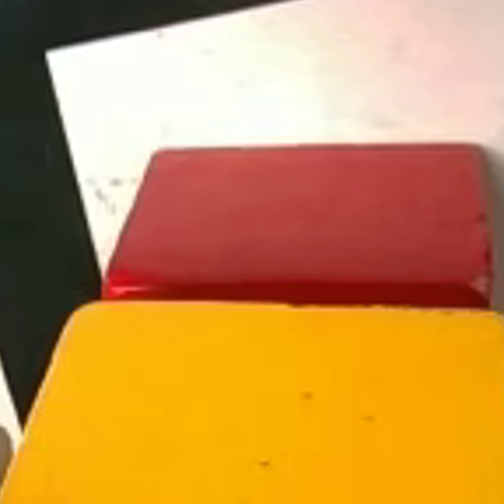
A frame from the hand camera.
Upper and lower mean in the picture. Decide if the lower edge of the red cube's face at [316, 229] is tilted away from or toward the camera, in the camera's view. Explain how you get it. Normal (right, down, forward): x=-0.02, y=-0.91, z=-0.42
Result: Toward the camera.
